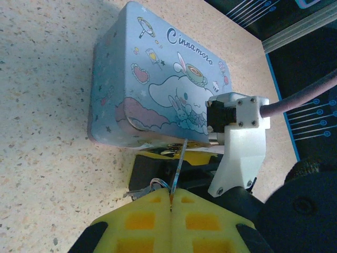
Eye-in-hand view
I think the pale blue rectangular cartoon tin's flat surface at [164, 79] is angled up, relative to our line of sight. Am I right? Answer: yes
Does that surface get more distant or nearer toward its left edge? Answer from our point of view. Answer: nearer
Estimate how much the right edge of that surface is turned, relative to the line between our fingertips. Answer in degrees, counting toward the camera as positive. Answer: -44
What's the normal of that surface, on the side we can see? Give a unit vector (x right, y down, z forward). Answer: x=0.68, y=-0.22, z=-0.70
